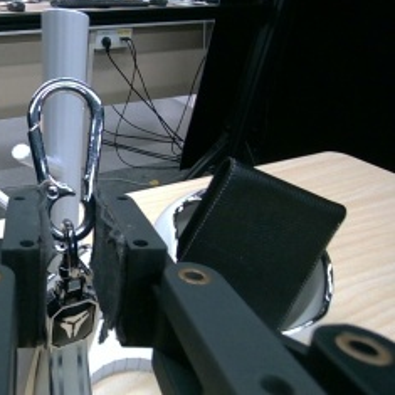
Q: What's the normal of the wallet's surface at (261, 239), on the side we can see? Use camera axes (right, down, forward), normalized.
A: (0.37, 0.17, -0.91)
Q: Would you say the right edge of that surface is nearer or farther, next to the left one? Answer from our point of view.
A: Farther.
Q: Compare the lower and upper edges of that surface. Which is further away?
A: Lower.
